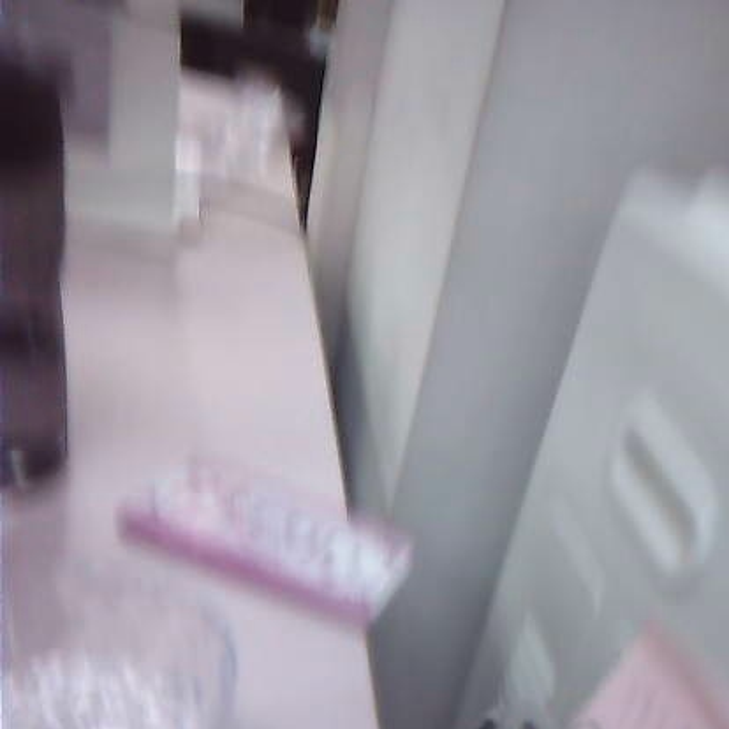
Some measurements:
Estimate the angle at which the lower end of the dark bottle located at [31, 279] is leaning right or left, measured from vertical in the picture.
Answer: 0 deg
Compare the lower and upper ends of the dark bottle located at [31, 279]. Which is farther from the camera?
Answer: Lower
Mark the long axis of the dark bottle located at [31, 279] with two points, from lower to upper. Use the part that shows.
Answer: [34, 485] and [31, 60]
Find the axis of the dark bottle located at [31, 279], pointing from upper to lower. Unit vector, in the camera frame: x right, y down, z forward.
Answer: (-0.18, 0.86, 0.48)
